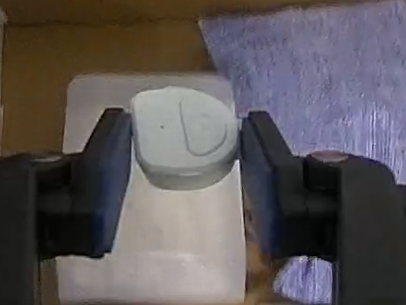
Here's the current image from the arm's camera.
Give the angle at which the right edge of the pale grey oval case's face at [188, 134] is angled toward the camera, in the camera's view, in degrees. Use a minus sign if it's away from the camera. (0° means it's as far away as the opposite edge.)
-1
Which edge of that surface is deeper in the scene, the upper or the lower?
The upper edge
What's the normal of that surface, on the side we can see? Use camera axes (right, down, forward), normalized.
[0.02, -0.70, -0.72]
